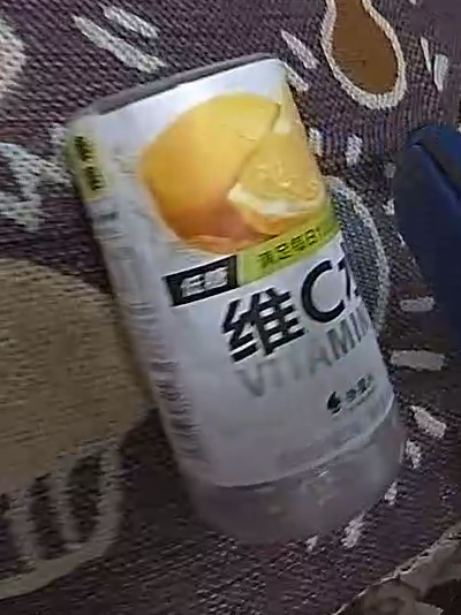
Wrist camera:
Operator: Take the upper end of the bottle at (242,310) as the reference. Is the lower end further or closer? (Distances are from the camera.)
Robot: Further
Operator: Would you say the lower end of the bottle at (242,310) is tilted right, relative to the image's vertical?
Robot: Yes
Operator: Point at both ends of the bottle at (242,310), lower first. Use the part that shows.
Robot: (323,533) and (158,81)
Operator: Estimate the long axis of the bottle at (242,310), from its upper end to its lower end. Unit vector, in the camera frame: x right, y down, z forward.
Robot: [0.33, 0.92, 0.22]
